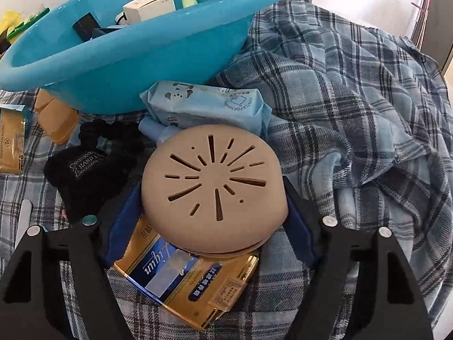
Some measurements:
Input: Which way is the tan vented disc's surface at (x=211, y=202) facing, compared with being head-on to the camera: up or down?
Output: up
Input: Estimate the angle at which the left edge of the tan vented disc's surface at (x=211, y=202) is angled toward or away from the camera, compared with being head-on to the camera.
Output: away by 5 degrees
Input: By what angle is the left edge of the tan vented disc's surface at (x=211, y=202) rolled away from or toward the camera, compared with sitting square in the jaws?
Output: away by 5 degrees
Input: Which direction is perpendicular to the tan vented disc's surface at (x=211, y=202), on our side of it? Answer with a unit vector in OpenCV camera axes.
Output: [-0.02, -0.53, -0.85]
